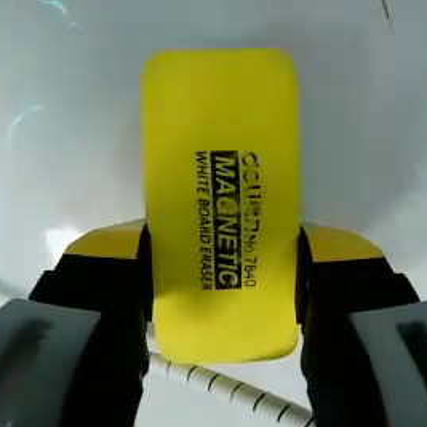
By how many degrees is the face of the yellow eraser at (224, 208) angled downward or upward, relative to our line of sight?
9° down
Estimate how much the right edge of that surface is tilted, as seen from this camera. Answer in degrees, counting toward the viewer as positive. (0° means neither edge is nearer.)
-2
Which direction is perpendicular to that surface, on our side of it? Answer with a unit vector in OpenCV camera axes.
(0.01, 0.16, -0.99)
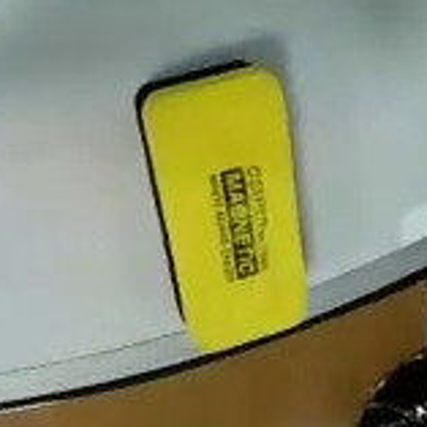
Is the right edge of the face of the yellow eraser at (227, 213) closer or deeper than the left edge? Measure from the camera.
deeper
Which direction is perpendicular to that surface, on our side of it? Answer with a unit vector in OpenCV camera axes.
(0.25, 0.38, -0.89)
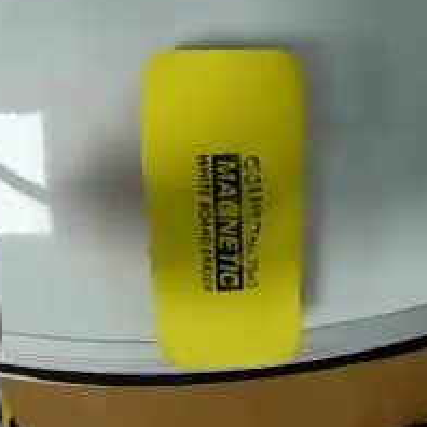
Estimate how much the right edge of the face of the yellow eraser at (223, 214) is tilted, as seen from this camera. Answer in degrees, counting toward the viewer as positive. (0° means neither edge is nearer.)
-4
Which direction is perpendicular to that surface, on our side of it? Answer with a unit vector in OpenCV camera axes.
(0.04, 0.28, -0.96)
